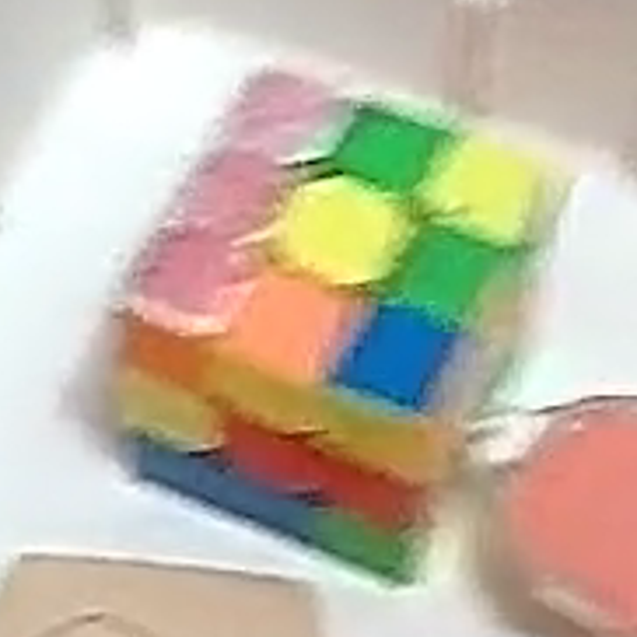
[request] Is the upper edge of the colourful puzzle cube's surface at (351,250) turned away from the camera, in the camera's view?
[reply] Yes
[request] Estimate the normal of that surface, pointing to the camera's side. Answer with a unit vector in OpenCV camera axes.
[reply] [0.02, -0.54, -0.84]
